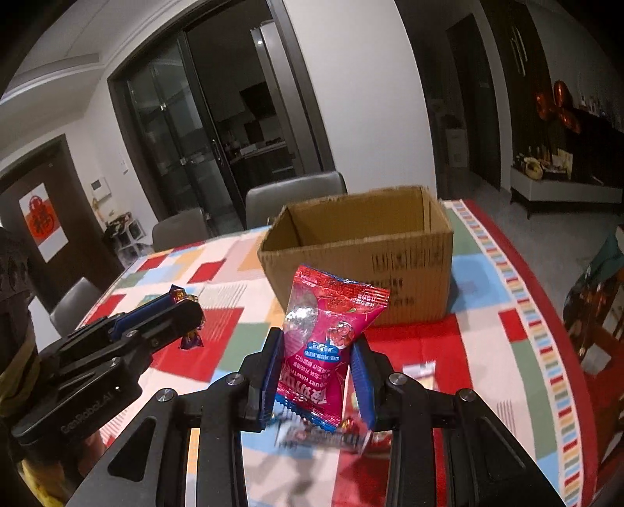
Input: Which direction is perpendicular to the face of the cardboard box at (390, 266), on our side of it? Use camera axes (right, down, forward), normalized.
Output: [-0.18, 0.59, -0.79]
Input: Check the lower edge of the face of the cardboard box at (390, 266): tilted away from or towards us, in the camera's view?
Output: away from us
